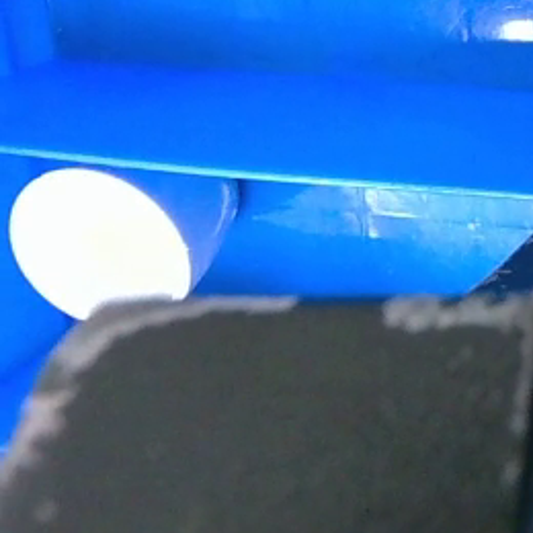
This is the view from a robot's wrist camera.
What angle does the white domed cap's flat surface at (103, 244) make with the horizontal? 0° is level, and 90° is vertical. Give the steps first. Normal (right, down, forward): x=-0.43, y=0.51, z=-0.75
Up: x=-0.51, y=0.48, z=-0.71
Result: 6°
